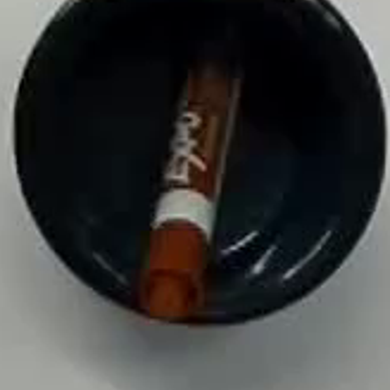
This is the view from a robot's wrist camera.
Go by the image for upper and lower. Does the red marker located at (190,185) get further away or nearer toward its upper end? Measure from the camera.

Further away

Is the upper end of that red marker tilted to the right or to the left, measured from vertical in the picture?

To the right

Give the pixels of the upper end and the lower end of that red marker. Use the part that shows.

(219,46) and (162,320)

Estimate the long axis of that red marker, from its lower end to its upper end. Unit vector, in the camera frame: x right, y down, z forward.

[0.14, -0.65, 0.75]

